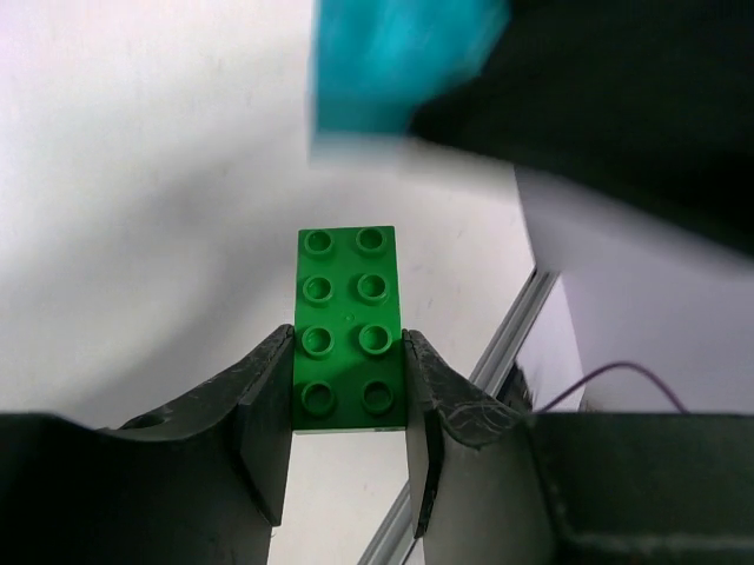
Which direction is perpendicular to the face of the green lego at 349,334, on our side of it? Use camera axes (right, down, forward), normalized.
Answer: x=0.04, y=-0.41, z=-0.91
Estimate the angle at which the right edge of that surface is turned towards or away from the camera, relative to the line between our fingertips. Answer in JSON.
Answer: {"direction": "away", "degrees": 2}
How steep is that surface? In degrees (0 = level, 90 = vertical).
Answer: 53 degrees.
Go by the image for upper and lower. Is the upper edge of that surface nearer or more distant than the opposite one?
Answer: More distant.
